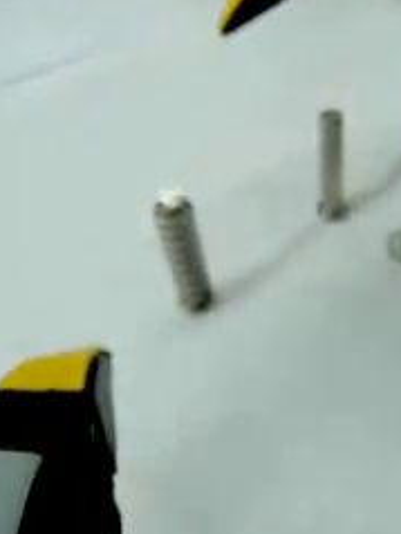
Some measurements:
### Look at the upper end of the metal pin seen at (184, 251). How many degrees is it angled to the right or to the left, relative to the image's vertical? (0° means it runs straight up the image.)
Left by 16°.

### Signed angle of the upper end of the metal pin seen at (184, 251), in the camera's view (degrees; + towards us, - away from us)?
45

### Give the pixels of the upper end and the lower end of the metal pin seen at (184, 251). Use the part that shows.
(168, 192) and (202, 310)

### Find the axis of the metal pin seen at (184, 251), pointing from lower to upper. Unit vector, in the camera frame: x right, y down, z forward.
(-0.18, -0.67, -0.72)

